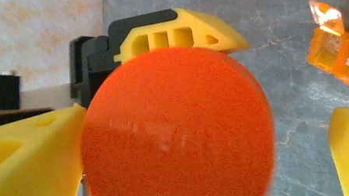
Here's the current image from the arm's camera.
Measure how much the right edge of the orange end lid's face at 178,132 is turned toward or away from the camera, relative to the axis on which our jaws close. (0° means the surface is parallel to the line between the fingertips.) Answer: 6 degrees toward
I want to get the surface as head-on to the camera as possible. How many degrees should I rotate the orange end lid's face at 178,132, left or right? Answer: turn it 12 degrees right
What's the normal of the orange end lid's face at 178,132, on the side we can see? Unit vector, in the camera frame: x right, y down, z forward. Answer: (-0.22, 0.05, -0.97)
